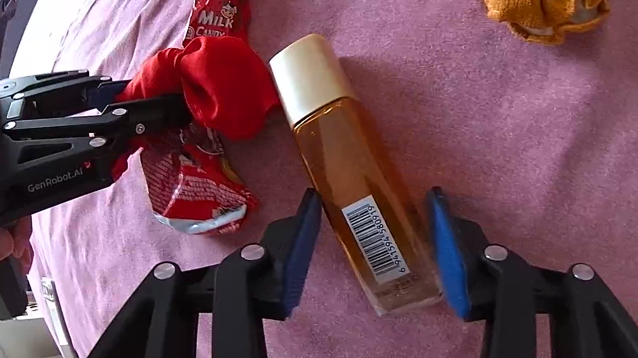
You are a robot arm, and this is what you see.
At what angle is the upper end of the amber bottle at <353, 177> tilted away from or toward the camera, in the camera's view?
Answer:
Away by 11 degrees.
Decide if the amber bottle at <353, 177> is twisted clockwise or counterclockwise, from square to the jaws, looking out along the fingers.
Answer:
Counterclockwise.
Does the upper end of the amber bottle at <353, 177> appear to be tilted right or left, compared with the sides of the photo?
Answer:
Left.
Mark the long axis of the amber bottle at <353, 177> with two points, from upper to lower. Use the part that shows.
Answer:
<298, 39> and <415, 311>
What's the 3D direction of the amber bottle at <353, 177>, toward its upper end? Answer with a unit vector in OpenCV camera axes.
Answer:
x=-0.36, y=-0.91, z=0.19
